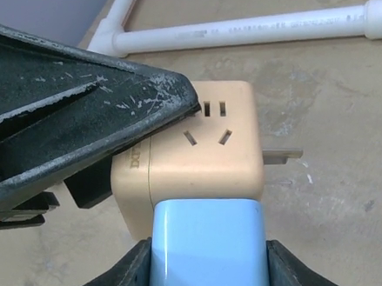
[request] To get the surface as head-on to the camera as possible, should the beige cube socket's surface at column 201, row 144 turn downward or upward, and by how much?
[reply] Turn it down by 39 deg.
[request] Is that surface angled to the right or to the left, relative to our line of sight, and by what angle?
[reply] Left by 1 deg.
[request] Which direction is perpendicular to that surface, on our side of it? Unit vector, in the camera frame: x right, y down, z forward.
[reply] x=-0.04, y=-0.64, z=-0.77
